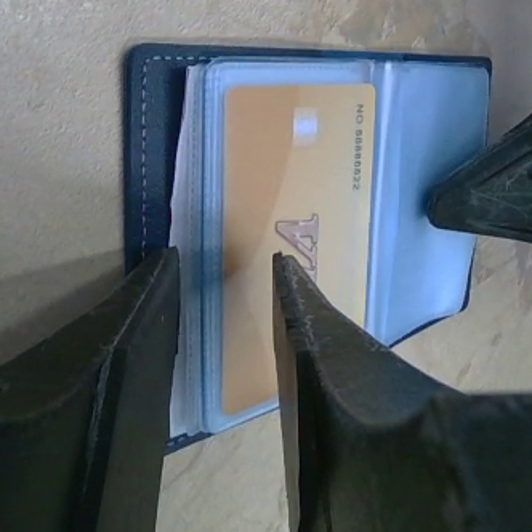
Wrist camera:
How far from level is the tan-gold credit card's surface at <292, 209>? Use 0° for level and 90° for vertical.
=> 3 degrees
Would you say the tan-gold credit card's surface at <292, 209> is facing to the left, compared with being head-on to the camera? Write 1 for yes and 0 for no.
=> 0
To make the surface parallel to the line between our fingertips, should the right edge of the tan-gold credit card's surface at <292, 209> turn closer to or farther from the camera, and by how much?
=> turn it closer to the camera by 39 degrees
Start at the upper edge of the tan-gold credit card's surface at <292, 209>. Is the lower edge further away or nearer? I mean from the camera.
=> further away
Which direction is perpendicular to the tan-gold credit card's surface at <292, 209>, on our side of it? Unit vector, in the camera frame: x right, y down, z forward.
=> [0.65, 0.26, -0.71]
